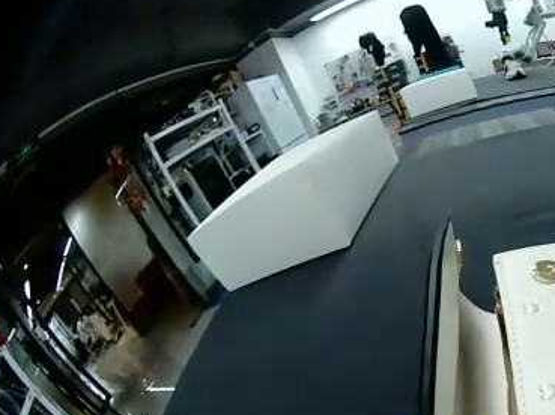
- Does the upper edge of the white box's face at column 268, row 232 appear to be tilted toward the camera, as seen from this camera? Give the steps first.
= Normal (right, down, forward): (-0.47, 0.44, -0.77)
Result: yes
